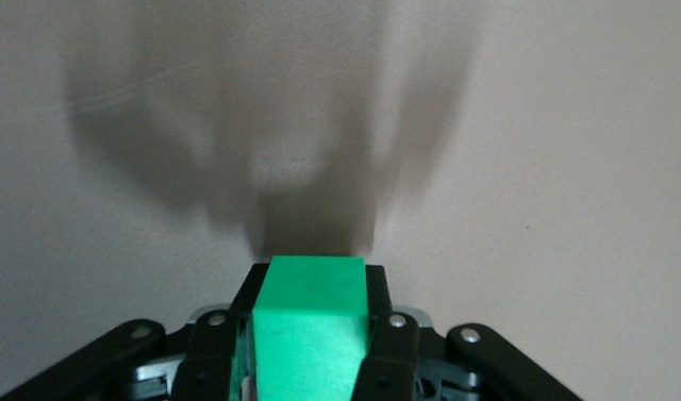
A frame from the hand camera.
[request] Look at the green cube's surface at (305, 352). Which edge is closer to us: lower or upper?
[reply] upper
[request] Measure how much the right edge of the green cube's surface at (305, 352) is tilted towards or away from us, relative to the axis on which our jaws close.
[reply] 1 degree away
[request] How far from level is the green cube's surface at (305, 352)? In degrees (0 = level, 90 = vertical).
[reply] 8 degrees
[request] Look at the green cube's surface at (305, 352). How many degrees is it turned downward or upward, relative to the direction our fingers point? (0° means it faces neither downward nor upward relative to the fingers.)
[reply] 5 degrees down
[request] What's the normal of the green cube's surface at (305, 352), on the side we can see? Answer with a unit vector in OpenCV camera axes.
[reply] x=0.00, y=0.28, z=-0.96
